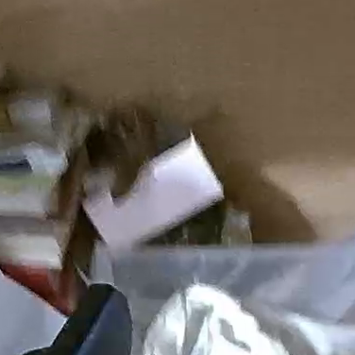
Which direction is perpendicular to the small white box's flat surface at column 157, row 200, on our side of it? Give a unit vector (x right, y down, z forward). [0.08, 0.27, -0.96]
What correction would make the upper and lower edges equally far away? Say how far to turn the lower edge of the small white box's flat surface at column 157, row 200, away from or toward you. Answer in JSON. {"turn": "toward", "degrees": 18}
